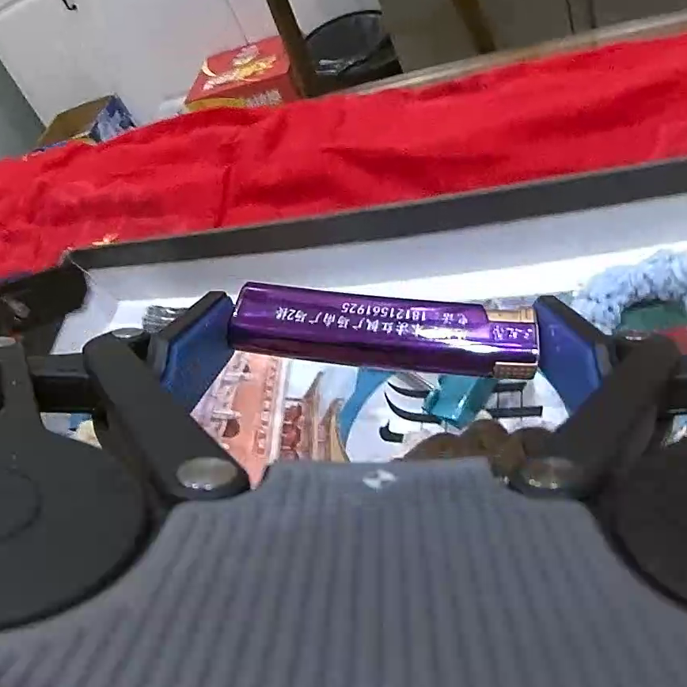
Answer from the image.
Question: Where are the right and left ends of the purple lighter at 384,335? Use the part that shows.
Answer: 539,349 and 230,312

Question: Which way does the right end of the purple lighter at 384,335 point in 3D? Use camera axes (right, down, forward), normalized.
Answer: x=0.99, y=0.13, z=-0.08

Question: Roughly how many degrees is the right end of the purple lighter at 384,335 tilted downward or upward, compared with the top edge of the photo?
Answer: 7° downward

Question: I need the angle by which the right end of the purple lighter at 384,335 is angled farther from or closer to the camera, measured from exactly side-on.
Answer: 1° closer to the camera

